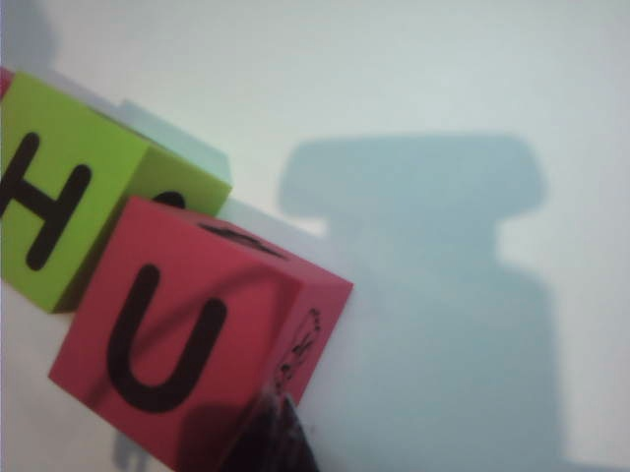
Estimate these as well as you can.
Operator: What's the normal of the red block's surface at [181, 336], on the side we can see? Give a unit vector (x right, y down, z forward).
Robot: [-0.27, -0.14, -0.95]
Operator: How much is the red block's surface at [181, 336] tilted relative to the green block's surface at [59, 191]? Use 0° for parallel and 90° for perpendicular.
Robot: 1 degree.
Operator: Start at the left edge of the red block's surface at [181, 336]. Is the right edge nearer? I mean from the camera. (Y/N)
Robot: Y
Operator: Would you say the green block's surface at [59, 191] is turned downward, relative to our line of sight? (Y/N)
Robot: N
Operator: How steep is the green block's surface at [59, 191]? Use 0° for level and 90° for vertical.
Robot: 2 degrees.
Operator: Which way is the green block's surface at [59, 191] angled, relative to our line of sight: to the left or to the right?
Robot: Left.
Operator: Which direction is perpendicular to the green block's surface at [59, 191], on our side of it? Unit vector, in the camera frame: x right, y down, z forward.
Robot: [-0.26, -0.16, -0.95]
